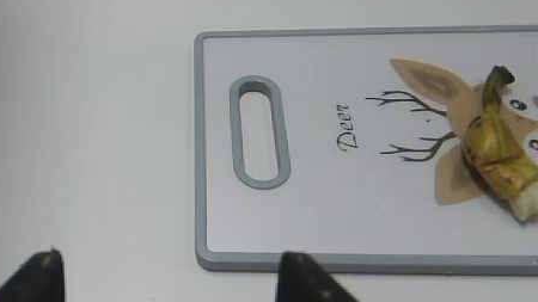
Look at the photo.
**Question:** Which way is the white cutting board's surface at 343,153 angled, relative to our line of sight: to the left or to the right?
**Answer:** to the right

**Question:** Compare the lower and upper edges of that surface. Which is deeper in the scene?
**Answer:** the upper edge

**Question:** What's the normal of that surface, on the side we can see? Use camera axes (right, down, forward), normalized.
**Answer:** [0.08, -0.62, -0.78]

